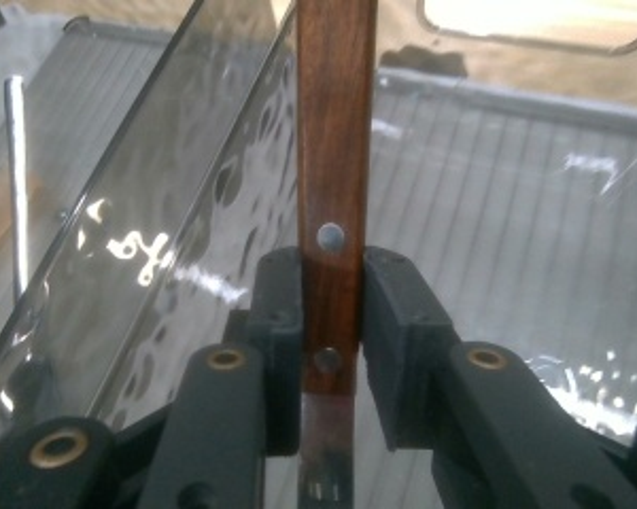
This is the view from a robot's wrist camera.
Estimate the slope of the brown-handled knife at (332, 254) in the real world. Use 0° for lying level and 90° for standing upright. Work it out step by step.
Ends: lower (325, 507); upper (338, 0)
Axis, upper to lower (right, down, forward): (-0.02, 0.98, 0.21)
Up: (-0.10, -0.38, -0.92)
Result: 34°
